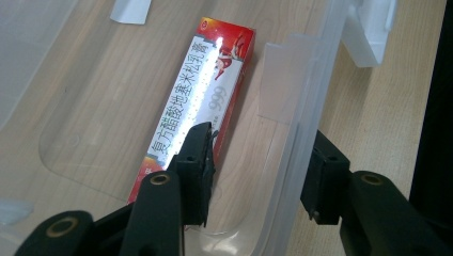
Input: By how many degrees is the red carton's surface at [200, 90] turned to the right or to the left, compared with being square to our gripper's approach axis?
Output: 2° left.
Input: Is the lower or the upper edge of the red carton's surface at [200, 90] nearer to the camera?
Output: Lower.
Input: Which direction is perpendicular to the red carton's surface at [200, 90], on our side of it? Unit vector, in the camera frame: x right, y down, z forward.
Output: (-0.03, -0.24, -0.97)
